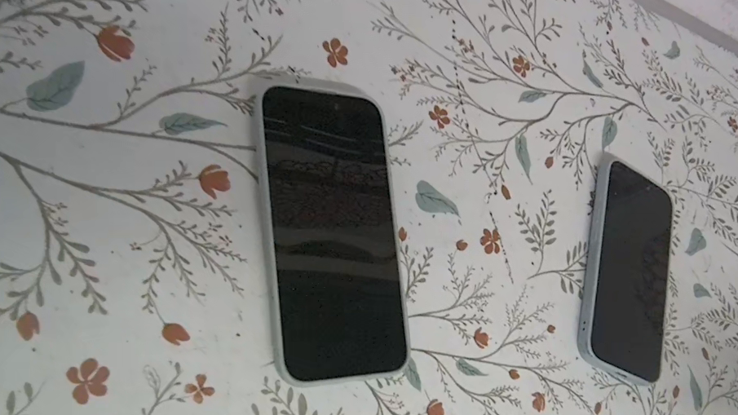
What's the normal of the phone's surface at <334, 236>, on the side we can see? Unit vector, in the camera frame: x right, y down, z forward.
[0.42, -0.31, -0.86]
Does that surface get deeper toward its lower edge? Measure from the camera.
No.
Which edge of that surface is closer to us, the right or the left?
Left.
